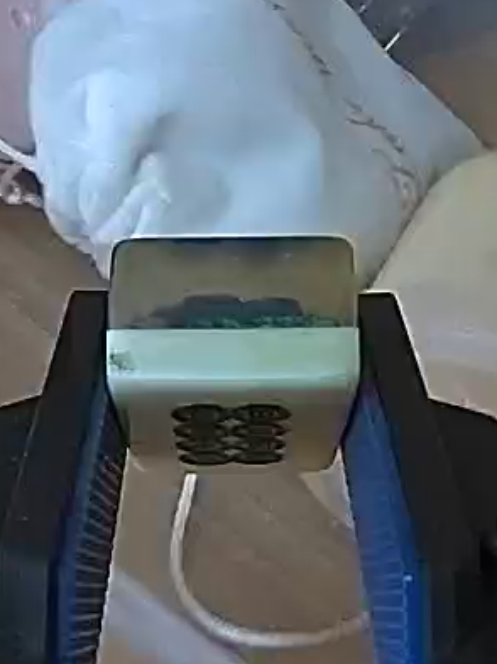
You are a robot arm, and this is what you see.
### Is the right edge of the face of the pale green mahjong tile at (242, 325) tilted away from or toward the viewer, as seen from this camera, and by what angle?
0°.

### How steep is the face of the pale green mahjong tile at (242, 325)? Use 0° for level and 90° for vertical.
5°.

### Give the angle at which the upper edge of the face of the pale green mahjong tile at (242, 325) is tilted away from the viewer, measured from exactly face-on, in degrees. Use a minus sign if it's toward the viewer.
29

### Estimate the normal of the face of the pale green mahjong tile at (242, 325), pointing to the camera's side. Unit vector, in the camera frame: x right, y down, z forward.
[0.00, -0.48, -0.87]

